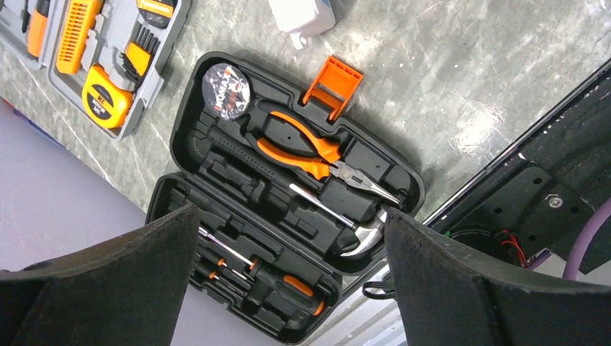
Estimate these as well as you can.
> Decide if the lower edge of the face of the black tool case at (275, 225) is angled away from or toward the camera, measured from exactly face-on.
Away from the camera.
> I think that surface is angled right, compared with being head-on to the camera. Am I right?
No.
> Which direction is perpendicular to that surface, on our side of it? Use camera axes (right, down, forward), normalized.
x=-0.29, y=0.39, z=-0.88
